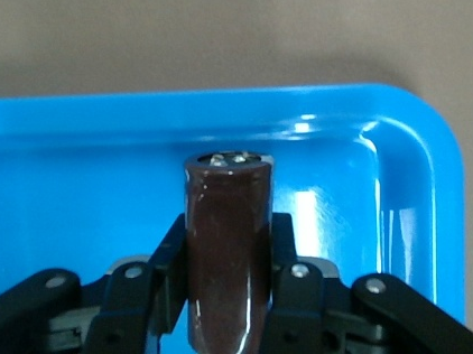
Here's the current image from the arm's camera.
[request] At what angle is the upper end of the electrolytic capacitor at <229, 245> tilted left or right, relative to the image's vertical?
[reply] right by 2°
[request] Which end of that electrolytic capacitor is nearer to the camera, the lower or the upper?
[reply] the upper end
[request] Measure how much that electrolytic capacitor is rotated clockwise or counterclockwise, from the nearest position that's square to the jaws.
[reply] clockwise by 3°
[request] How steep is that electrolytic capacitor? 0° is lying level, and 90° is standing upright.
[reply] 3°
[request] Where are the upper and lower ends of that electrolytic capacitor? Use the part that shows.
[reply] <232, 151> and <225, 353>
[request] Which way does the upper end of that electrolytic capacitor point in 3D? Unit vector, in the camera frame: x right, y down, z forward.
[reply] x=0.03, y=-0.98, z=-0.20
